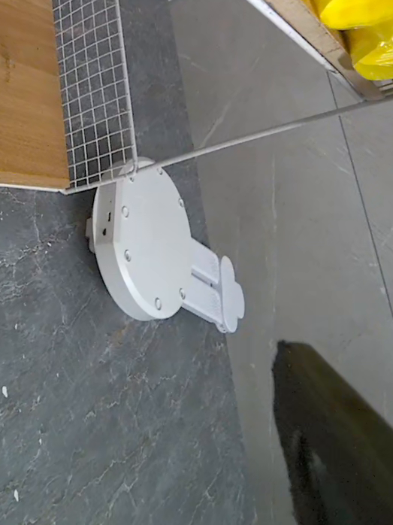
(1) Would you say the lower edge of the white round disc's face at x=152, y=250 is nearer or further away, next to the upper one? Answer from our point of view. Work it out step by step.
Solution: Normal (right, down, forward): [0.87, -0.13, -0.47]
Result: Nearer.
